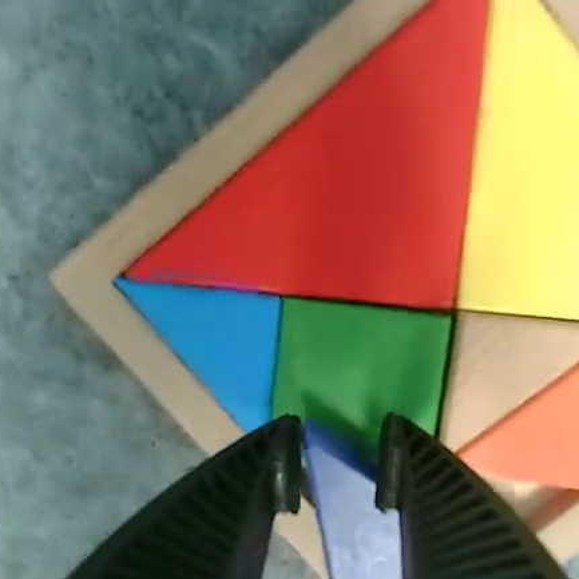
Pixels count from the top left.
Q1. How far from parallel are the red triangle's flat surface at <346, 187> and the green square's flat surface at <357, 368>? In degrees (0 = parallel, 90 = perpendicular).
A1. 3 deg

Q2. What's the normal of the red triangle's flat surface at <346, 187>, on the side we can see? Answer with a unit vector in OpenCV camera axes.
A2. [-0.11, 0.09, -0.99]

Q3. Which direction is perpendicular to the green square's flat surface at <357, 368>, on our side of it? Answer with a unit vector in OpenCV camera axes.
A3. [-0.09, 0.14, -0.99]

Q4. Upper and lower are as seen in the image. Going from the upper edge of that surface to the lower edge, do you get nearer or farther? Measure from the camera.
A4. farther

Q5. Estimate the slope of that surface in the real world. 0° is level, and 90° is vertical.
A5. 2 deg

